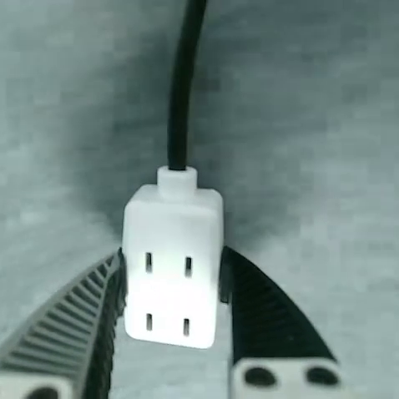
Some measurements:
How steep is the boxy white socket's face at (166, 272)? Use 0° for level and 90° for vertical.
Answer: 4 degrees
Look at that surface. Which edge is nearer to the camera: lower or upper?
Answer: The upper edge
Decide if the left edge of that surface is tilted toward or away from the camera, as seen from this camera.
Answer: Away from the camera
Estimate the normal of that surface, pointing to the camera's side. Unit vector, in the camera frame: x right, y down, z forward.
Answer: x=-0.08, y=0.27, z=-0.96
